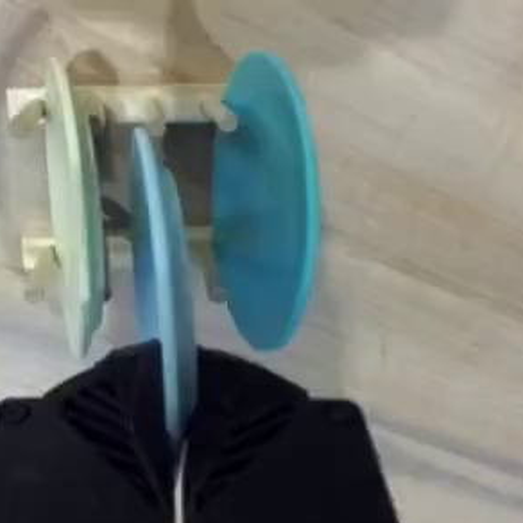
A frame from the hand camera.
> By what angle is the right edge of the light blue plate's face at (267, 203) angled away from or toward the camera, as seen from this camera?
toward the camera by 70°
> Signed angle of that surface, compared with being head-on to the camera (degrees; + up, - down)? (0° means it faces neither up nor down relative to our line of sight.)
-5
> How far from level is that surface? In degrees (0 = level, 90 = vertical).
81°
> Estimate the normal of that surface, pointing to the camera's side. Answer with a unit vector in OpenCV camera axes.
(-0.94, 0.06, -0.34)
